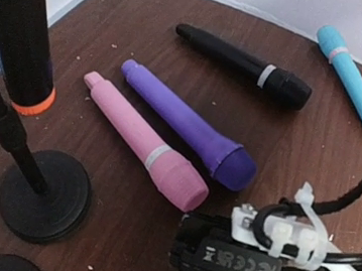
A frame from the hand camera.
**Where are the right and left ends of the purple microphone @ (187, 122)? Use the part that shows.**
(248, 183) and (125, 61)

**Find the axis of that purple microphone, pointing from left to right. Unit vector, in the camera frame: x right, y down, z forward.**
[0.61, 0.62, -0.49]

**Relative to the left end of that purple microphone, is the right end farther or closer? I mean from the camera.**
Closer.

